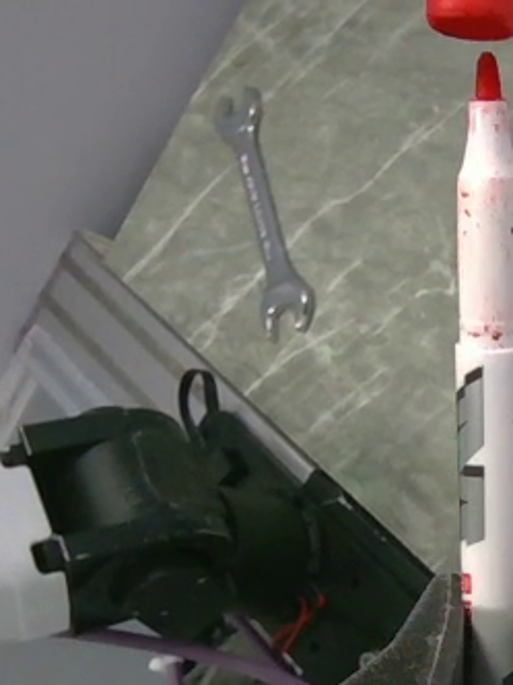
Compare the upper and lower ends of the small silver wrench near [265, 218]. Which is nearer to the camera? lower
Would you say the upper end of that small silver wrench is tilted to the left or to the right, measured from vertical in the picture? left
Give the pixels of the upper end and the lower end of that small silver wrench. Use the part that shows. [229, 90] and [298, 336]
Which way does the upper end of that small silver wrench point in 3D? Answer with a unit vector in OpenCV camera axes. x=-0.20, y=-0.82, z=0.53
